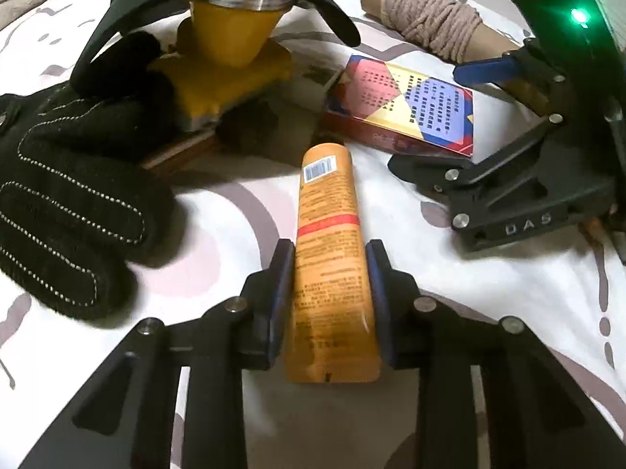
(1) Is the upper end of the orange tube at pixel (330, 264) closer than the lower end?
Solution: Nope
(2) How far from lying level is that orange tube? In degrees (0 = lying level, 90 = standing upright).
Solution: 7°
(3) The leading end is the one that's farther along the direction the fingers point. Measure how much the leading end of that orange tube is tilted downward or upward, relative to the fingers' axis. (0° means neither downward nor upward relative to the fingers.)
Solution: 32° up
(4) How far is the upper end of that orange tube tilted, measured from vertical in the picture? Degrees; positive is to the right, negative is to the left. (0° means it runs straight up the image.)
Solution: -1
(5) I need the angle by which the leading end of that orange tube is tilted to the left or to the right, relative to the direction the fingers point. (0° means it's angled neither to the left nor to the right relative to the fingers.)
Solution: 1° left
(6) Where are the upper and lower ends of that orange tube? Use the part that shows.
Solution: (327, 142) and (333, 384)
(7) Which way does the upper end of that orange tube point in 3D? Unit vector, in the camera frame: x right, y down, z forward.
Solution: (0.01, -0.86, 0.51)
